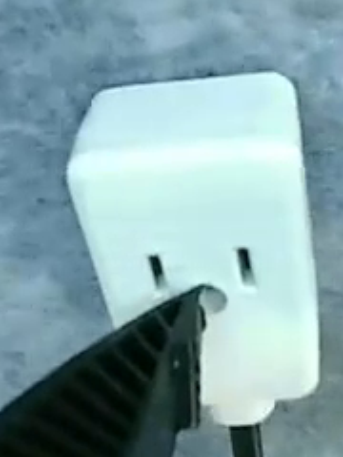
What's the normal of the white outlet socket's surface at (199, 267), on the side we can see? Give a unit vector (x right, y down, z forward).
x=-0.03, y=0.62, z=-0.79
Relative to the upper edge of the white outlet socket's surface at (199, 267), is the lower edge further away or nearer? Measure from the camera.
further away
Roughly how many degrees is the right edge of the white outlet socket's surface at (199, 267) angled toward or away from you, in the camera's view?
0 degrees
